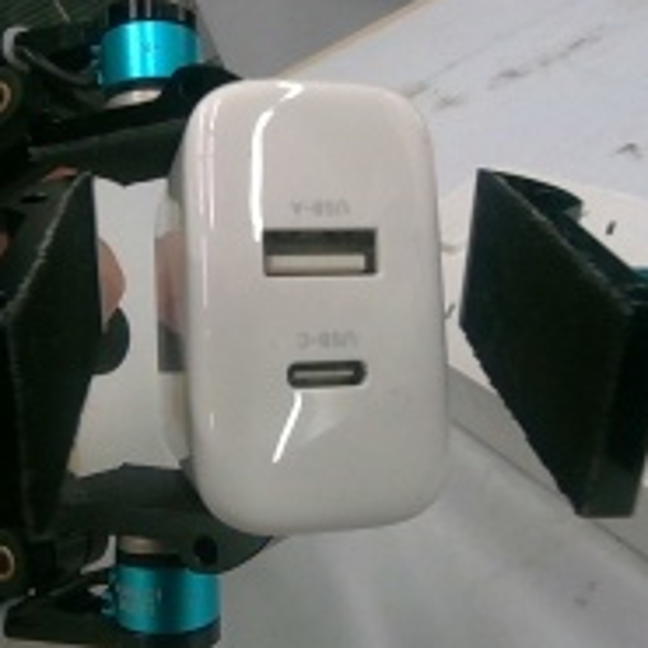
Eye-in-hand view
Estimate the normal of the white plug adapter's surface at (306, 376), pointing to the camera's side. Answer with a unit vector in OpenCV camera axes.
(0.33, 0.04, -0.94)
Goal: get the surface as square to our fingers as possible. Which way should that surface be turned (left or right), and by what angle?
turn it 12 deg left
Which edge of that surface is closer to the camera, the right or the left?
the left edge
